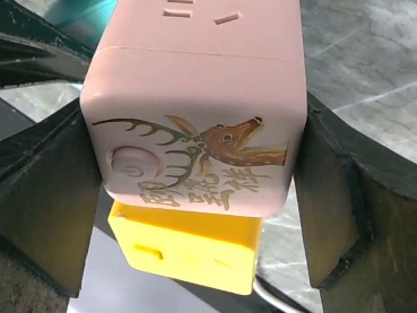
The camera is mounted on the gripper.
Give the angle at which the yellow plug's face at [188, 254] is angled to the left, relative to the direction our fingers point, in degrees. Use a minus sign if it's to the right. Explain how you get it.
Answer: Normal (right, down, forward): [-0.21, 0.78, -0.59]
Fingers: [0.02, -0.91, 0.42]
Result: 12
